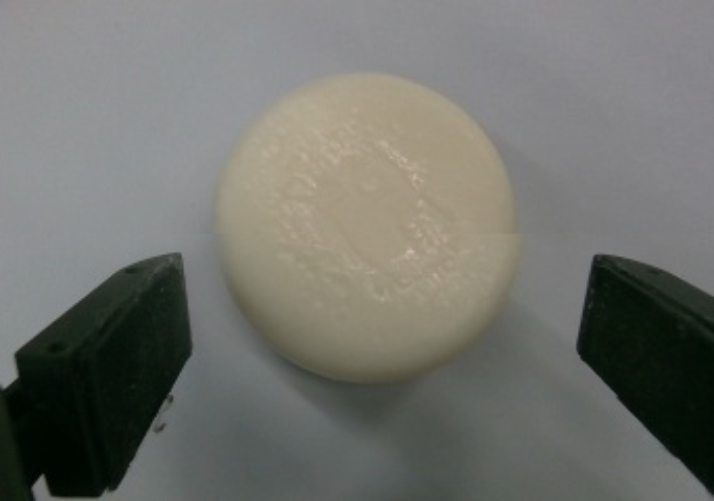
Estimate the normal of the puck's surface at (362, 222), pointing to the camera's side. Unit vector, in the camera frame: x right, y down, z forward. (0.01, -0.19, -0.98)
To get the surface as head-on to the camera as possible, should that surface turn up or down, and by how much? turn it 14° down
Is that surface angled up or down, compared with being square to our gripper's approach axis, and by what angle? 29° up
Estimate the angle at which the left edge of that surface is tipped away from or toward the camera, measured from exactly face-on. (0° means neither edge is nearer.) 1° toward the camera
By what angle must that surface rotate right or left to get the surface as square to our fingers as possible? turn it 1° right
